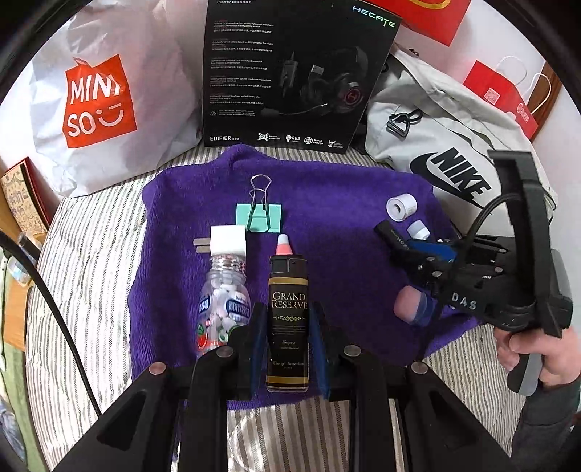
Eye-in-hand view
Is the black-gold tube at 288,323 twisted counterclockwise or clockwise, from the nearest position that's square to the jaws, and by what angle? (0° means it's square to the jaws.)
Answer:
0°
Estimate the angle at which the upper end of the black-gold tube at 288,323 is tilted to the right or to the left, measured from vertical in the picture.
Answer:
0°
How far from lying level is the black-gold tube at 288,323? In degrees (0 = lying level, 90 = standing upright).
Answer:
4°
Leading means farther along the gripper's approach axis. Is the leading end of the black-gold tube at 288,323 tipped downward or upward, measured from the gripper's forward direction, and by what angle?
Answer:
50° upward
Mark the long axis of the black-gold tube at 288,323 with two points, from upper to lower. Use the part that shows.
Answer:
287,255 and 288,392
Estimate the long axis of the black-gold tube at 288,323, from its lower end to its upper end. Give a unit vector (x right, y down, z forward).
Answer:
x=-0.01, y=-0.88, z=0.48
